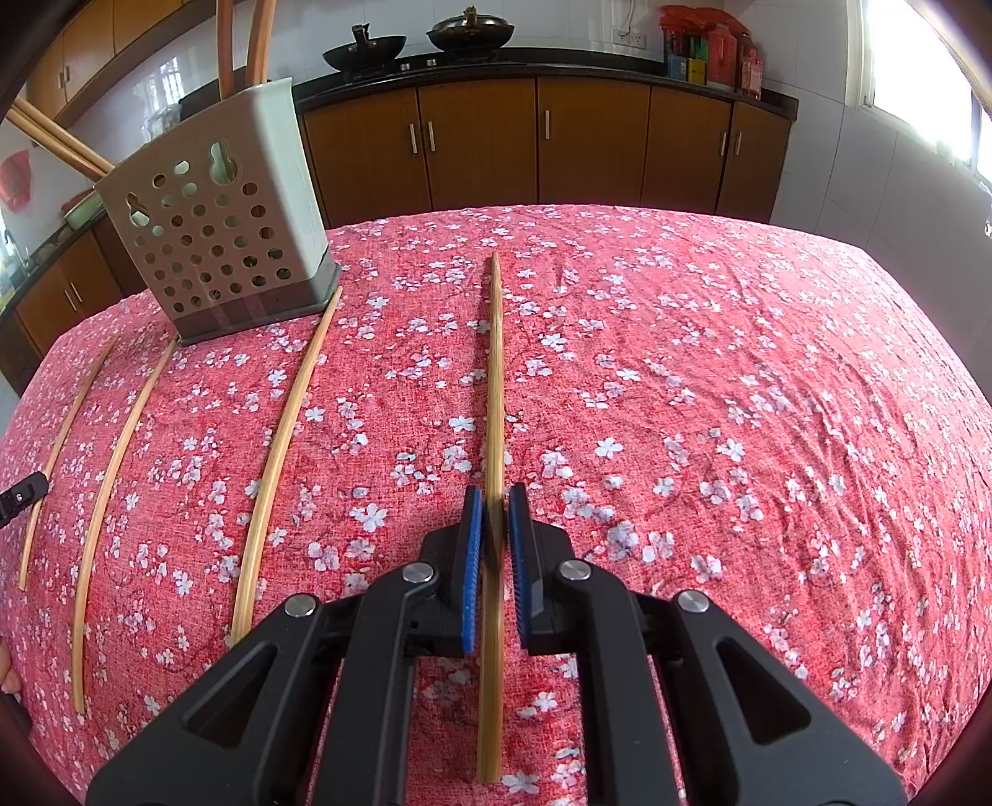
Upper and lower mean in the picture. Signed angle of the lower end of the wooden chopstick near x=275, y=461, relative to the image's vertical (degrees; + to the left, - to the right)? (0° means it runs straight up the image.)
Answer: 16
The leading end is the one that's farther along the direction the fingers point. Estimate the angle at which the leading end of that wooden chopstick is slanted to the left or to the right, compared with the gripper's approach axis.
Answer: 2° to the left.
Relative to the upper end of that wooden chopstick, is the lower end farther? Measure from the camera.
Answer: Nope.
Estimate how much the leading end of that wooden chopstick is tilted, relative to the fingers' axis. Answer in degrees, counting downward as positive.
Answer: -36
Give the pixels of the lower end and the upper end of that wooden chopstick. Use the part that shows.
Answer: x=240, y=642 and x=341, y=287
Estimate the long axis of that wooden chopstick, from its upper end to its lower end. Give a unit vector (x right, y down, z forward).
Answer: [0.03, 0.78, -0.63]
